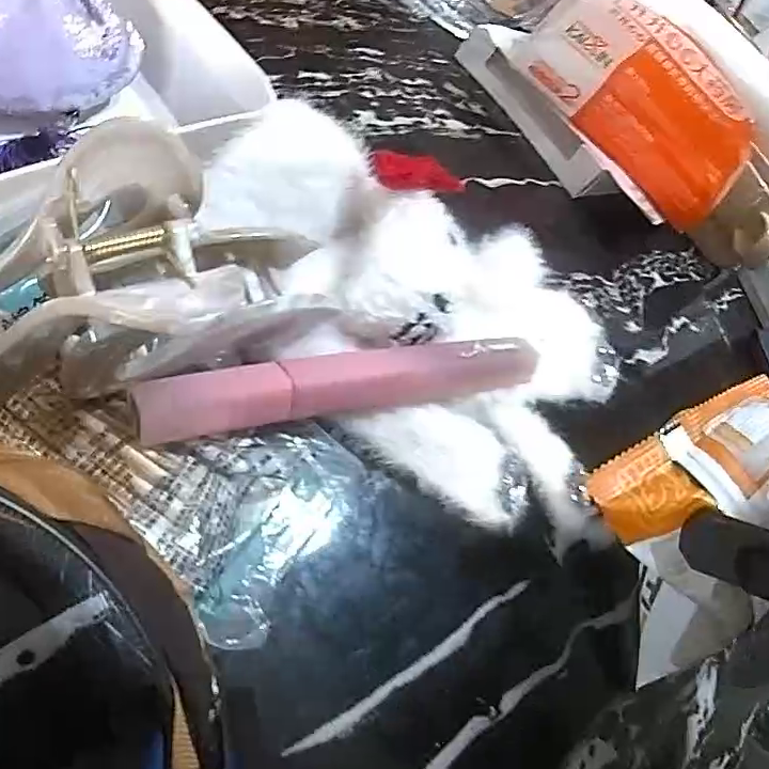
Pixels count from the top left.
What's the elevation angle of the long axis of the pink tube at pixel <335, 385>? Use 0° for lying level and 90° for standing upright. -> 3°.
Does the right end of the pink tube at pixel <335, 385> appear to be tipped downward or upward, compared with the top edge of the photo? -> Up.
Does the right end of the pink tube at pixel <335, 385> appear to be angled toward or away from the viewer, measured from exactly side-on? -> Away.
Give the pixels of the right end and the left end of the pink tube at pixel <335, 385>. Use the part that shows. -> <536, 359> and <133, 419>
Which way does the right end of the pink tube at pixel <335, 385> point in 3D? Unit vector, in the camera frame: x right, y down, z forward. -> (0.82, -0.13, 0.57)
